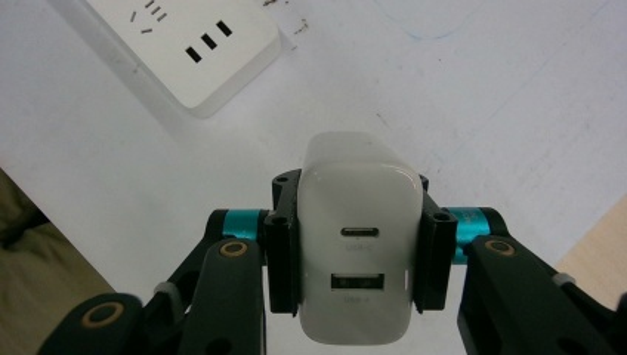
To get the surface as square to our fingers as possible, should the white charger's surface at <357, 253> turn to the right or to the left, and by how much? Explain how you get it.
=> Normal (right, down, forward): [-0.03, 0.26, -0.97]
Fingers: [-0.01, -0.30, 0.96]
Result: turn it 2° right
